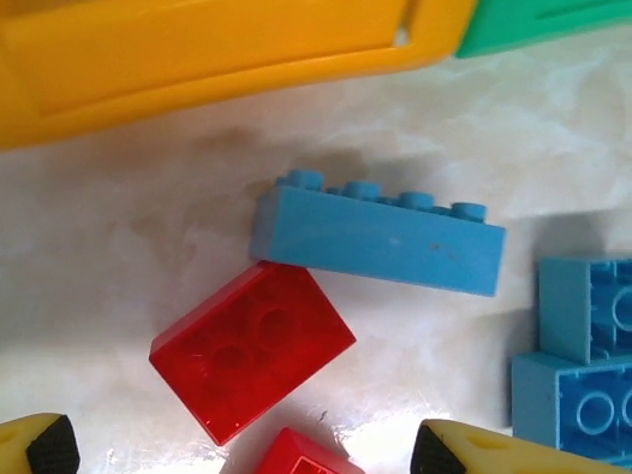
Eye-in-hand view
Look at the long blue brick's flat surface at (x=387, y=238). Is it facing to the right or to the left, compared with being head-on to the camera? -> Right.
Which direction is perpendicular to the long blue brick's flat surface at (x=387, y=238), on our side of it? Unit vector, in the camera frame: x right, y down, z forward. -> x=0.29, y=0.03, z=-0.96
